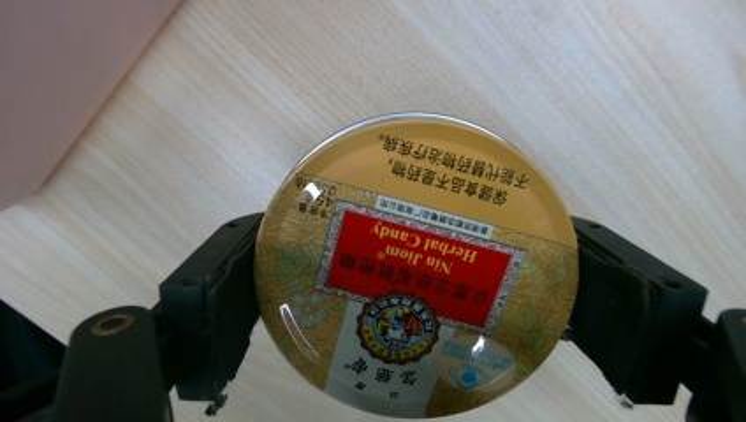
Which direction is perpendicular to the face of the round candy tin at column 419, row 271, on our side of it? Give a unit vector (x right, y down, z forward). [-0.04, 0.21, -0.98]
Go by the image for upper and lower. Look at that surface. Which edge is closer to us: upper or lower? Upper.
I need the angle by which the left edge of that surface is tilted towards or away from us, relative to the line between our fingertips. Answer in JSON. {"direction": "away", "degrees": 3}
